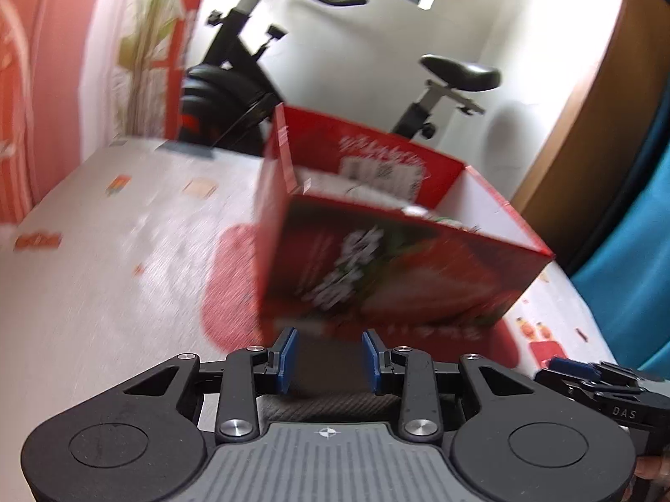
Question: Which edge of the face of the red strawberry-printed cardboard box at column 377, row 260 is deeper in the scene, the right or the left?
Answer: right

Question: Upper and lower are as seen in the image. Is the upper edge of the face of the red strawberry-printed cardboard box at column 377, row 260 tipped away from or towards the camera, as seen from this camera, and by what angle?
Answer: 44° towards

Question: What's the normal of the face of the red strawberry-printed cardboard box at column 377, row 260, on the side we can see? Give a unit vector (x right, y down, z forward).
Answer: (0.17, 0.65, -0.74)

